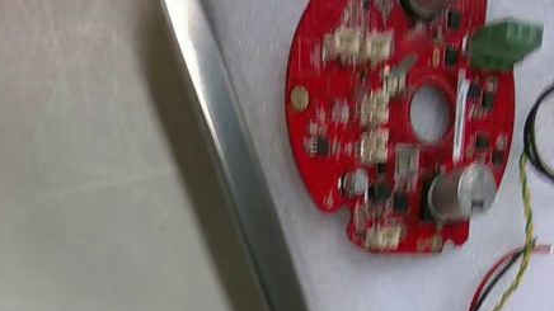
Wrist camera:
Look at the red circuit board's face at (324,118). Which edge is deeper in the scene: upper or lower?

Upper

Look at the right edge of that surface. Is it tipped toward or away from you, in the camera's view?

Away

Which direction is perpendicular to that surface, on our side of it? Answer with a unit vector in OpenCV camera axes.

(0.32, -0.21, -0.92)

